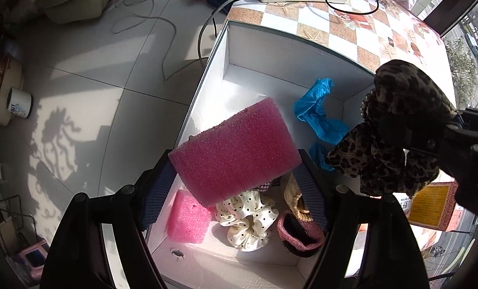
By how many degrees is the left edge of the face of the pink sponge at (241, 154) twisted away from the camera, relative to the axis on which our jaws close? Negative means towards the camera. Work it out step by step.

Normal (right, down, forward): x=-0.04, y=0.26, z=-0.97
Line between the fingertips: x=1.00, y=0.00, z=0.04
Result: 4

